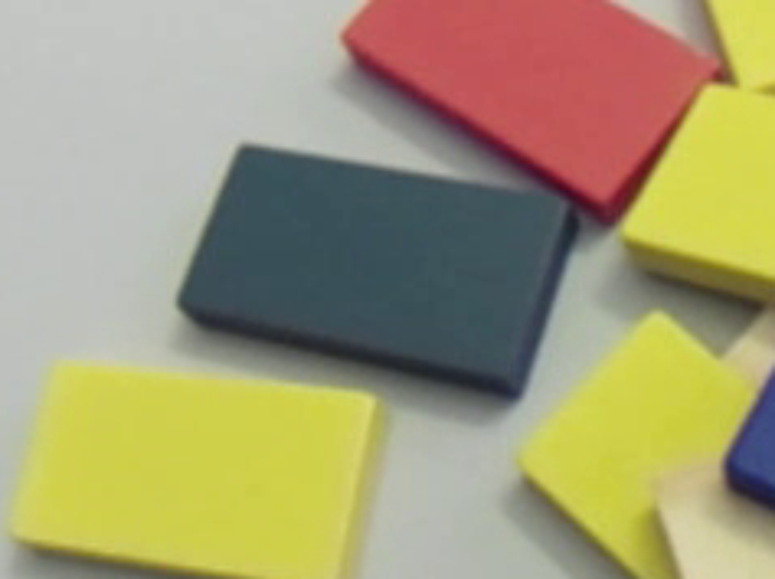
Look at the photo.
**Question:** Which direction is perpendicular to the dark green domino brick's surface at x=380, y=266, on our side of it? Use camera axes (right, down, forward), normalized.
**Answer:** x=-0.33, y=-0.39, z=-0.86

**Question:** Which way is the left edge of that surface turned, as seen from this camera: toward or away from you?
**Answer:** away from me

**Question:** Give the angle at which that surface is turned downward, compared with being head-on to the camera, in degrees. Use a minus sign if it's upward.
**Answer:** -25

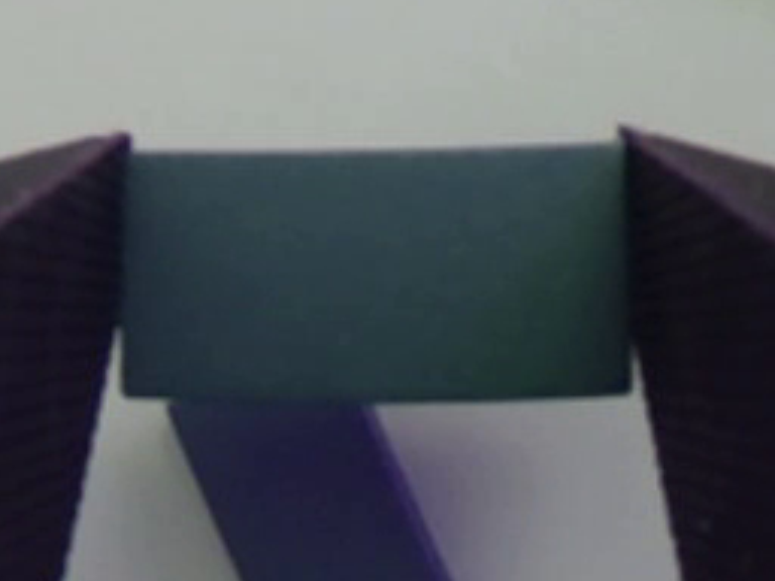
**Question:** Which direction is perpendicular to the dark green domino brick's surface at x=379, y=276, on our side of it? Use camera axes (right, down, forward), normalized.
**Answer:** x=-0.02, y=0.13, z=-0.99

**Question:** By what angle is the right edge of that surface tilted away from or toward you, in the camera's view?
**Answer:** toward me by 1°

